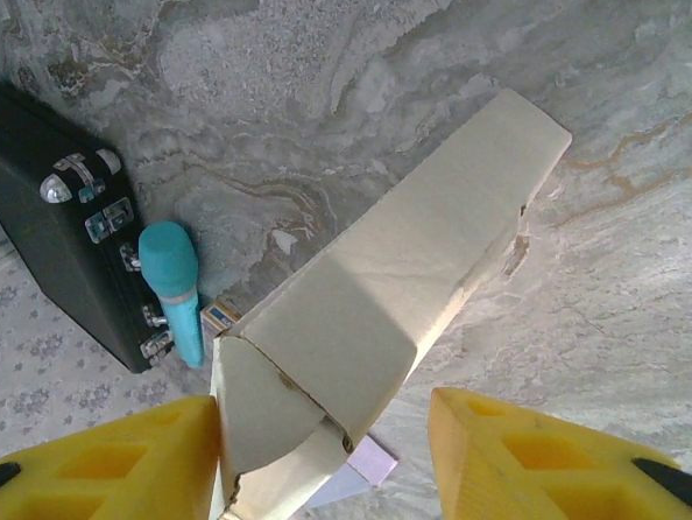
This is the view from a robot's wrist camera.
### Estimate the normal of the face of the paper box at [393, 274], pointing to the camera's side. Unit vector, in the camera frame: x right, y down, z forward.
(0.28, -0.50, -0.82)

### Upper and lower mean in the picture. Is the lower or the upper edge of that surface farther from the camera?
upper

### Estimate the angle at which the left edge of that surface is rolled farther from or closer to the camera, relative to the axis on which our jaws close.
closer by 15°

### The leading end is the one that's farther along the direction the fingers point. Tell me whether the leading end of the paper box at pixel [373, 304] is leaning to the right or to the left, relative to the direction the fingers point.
right

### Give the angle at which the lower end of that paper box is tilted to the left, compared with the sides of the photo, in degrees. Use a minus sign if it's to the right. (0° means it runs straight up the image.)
39

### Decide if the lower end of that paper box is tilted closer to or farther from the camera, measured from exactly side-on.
closer

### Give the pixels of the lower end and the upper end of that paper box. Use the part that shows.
[206, 512] and [532, 104]

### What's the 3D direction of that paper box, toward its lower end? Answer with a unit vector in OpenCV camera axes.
(-0.57, 0.63, -0.53)

